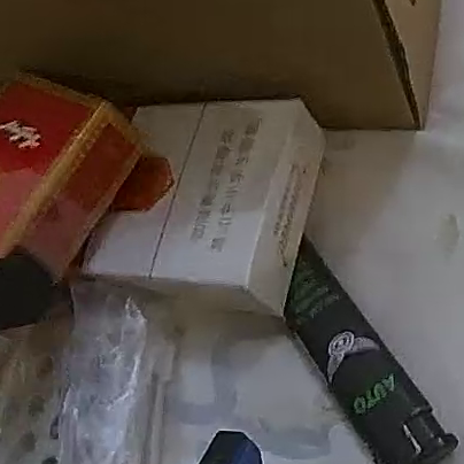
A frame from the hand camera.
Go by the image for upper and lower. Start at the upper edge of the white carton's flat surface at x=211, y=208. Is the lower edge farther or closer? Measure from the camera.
closer
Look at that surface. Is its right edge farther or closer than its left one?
closer
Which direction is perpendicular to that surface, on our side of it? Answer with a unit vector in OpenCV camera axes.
x=-0.37, y=-0.41, z=-0.83
